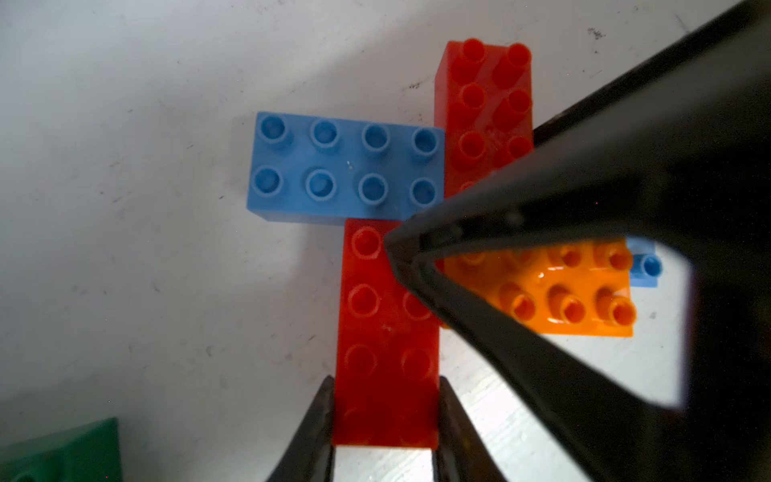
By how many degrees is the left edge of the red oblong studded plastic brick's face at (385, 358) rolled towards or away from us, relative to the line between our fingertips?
2 deg towards us
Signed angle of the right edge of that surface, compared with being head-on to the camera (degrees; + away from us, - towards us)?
3
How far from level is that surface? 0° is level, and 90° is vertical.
2 deg
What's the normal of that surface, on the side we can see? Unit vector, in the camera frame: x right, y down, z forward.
(0.04, -0.13, -0.99)
